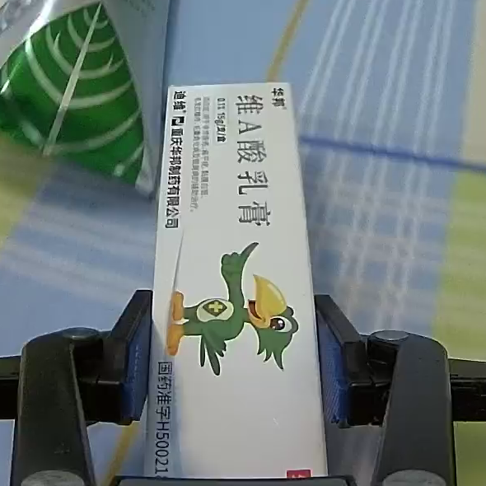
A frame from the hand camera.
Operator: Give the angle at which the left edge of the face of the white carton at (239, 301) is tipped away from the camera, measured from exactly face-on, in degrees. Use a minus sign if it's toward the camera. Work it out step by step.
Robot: Normal (right, down, forward): x=-0.03, y=-0.54, z=-0.84
Result: 3
